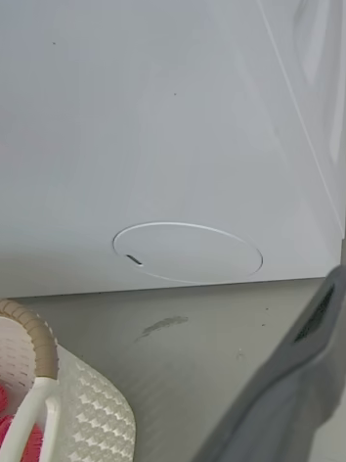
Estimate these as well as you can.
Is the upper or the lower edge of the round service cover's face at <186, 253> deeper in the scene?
Lower

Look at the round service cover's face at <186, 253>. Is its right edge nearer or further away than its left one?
Nearer

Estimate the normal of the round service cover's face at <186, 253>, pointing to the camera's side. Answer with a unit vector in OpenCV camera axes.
(-0.17, 0.85, -0.49)

